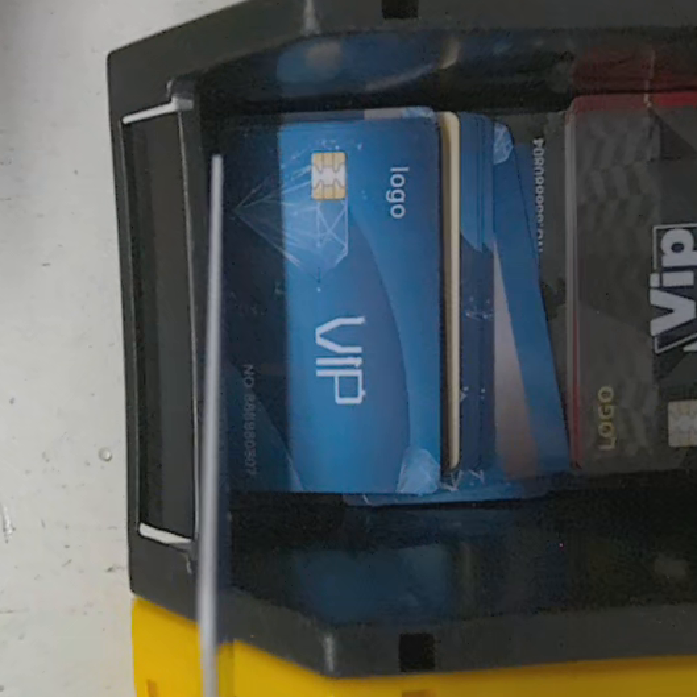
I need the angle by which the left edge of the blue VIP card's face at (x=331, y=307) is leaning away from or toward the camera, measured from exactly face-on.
Toward by 7 deg.

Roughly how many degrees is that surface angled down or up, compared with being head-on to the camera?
Down by 1 deg.

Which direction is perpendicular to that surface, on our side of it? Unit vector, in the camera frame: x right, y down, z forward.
[0.13, 0.06, -0.99]

